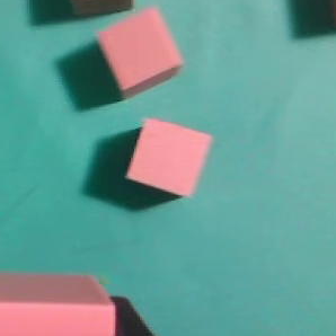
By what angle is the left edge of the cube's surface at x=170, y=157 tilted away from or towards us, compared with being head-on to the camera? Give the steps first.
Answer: Normal (right, down, forward): [0.04, -0.02, -1.00]
Result: 2 degrees towards us
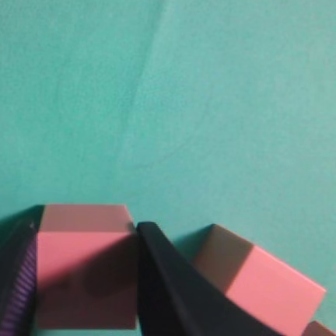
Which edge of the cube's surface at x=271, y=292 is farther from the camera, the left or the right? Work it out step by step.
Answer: Normal (right, down, forward): [0.29, 0.09, -0.95]
Result: the right edge
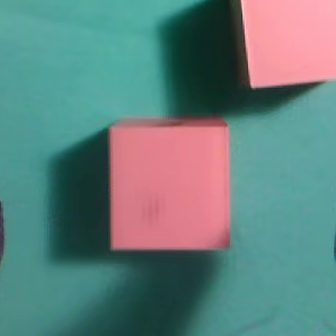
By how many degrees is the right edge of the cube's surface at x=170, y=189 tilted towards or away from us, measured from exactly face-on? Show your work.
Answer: Normal (right, down, forward): [-0.05, 0.24, -0.97]
Result: 3 degrees towards us
